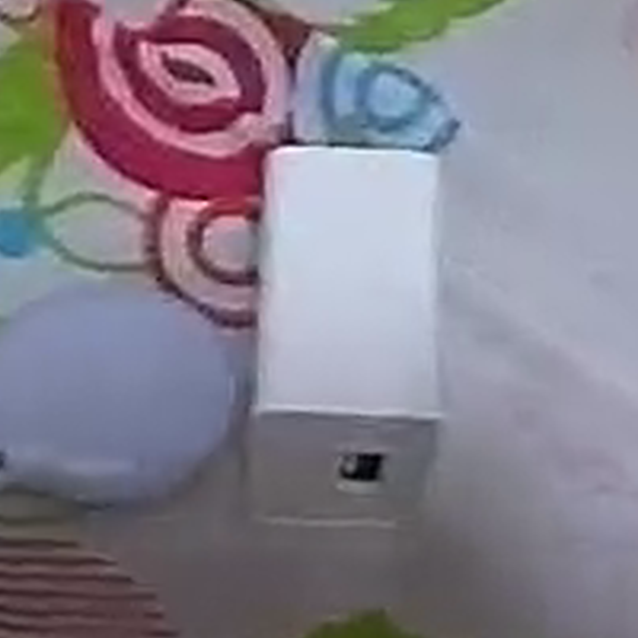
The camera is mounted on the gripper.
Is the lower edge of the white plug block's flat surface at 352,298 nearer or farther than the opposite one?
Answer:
nearer
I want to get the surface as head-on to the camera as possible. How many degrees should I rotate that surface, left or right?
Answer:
turn it 6 degrees left
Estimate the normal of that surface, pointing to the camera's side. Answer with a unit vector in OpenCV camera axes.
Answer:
[0.08, -0.47, -0.88]
